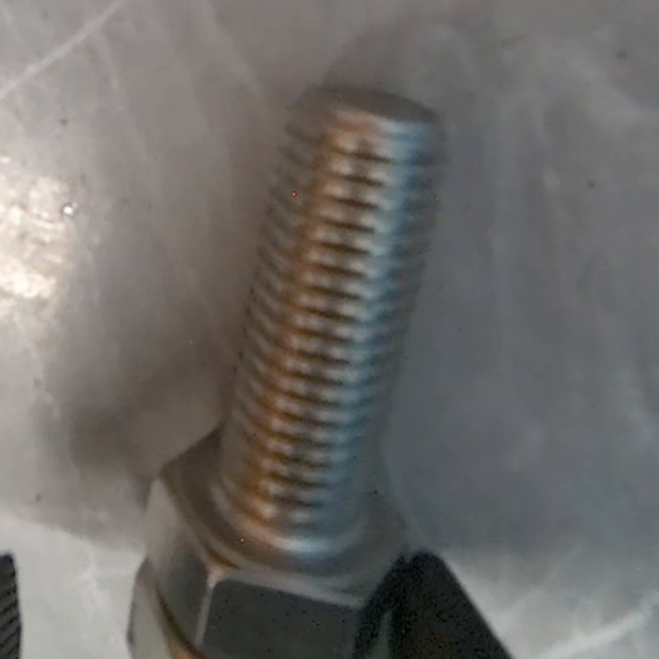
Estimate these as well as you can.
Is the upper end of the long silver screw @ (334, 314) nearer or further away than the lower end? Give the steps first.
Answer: Ends: upper (389, 94); lower (275, 553)
Axis, lower to upper (right, down, forward): [0.25, -0.89, -0.38]
Result: Nearer
